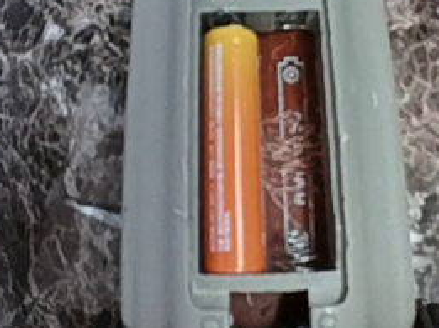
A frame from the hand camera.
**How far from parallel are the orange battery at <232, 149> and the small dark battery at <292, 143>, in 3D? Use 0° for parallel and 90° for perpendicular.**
3°.

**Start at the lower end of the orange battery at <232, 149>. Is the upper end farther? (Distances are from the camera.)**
Yep.

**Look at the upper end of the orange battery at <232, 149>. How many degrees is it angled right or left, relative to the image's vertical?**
1° left.

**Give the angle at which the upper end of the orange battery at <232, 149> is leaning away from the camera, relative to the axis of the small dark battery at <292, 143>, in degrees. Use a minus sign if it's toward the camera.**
-3

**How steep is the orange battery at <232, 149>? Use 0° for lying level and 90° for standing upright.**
2°.

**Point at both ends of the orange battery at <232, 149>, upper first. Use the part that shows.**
<230, 24> and <235, 274>

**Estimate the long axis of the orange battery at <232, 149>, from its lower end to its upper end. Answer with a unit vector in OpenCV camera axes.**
[-0.01, -0.97, 0.24]

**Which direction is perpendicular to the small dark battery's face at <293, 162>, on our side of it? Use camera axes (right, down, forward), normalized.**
[-0.08, -0.28, -0.96]

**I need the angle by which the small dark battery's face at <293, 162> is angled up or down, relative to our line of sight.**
17° up.

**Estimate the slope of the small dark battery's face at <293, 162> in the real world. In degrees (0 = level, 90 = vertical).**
6°.

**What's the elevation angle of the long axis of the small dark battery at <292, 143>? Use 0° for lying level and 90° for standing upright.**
5°.

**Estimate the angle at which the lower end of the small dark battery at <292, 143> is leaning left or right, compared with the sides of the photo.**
3° right.

